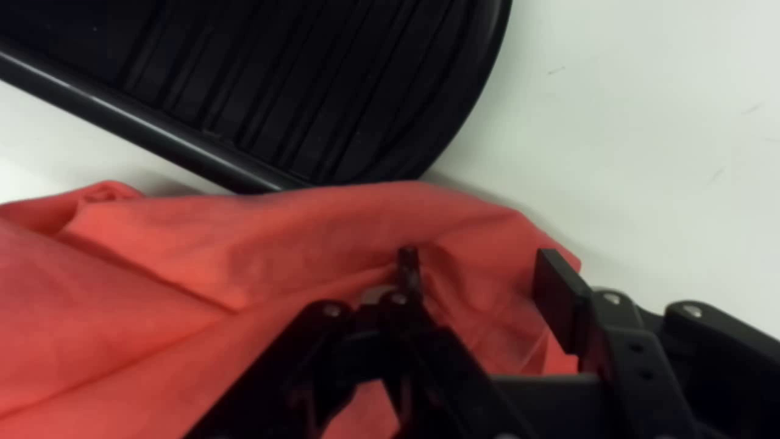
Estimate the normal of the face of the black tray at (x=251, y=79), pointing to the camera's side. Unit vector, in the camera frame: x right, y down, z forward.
(0.05, -0.06, -1.00)
